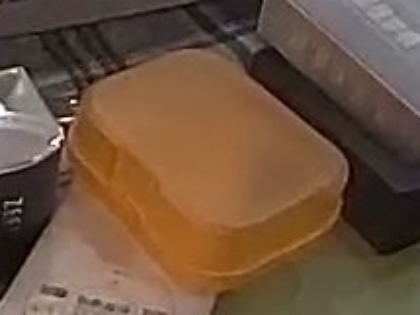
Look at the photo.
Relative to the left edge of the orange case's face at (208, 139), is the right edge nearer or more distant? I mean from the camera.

more distant

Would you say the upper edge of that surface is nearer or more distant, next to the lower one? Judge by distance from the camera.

more distant

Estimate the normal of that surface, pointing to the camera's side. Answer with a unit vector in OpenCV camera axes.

[0.12, -0.69, -0.71]

